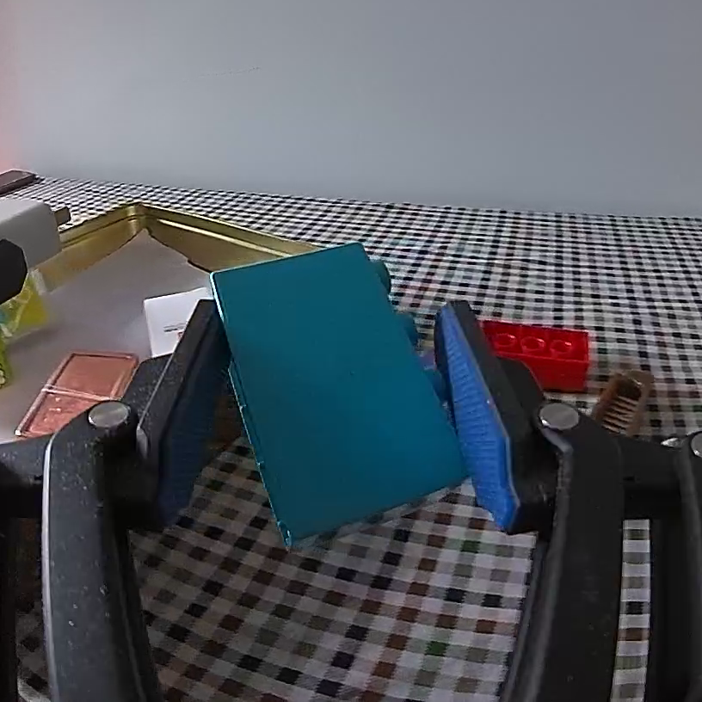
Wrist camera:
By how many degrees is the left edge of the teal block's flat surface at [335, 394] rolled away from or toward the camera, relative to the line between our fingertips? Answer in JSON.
{"direction": "toward", "degrees": 2}
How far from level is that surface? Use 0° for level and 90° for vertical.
29°
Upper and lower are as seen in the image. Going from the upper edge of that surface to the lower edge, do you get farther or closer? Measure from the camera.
Closer
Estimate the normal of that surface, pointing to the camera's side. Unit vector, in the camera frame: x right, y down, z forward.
[0.08, -0.43, -0.90]
